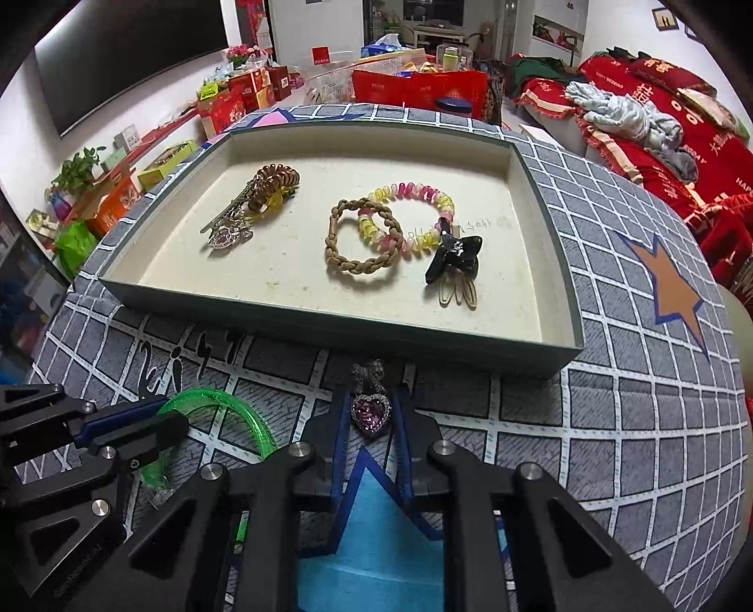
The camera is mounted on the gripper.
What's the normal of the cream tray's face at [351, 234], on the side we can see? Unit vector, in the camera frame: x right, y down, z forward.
[-0.01, -0.55, -0.83]

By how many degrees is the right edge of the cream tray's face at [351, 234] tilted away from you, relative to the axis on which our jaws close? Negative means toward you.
-2

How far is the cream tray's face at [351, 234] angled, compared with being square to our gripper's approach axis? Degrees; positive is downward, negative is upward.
-45

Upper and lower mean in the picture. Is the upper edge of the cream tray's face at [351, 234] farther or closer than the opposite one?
farther

